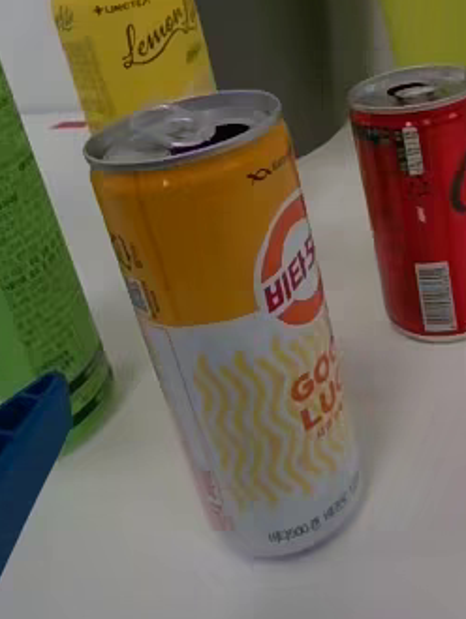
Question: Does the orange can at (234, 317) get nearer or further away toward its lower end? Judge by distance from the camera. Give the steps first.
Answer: Ends: lower (300, 550); upper (173, 102)
Axis, upper to lower (right, down, forward): [0.24, 0.83, 0.51]
Result: Further away.

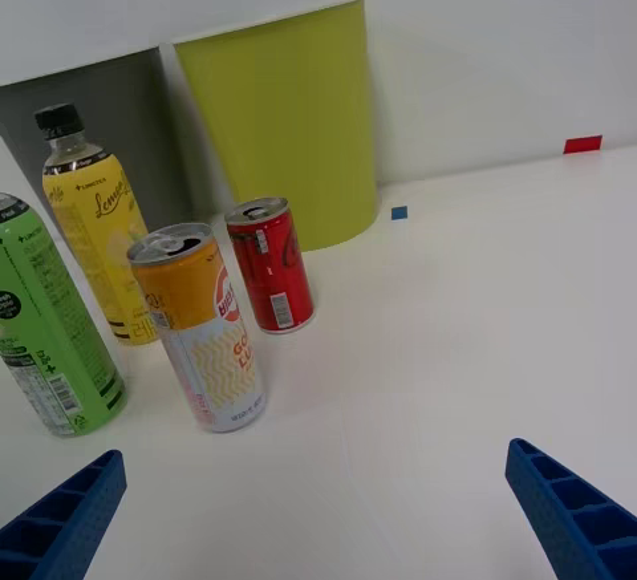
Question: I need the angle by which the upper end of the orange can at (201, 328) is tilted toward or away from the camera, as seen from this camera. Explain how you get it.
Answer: Ends: upper (166, 227); lower (235, 428)
Axis, lower to upper (right, down, forward): [-0.17, -0.87, -0.47]
Result: Toward the camera by 30 degrees.

